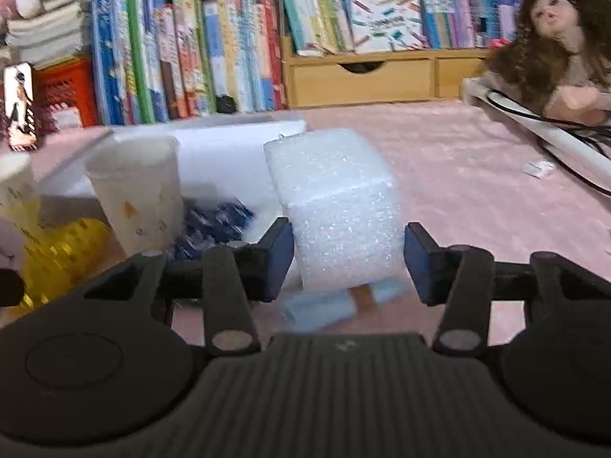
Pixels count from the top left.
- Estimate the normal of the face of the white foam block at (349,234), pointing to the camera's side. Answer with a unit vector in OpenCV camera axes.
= (0.12, 0.43, -0.89)
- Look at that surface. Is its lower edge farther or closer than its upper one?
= Farther.
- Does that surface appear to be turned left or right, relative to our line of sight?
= Right.
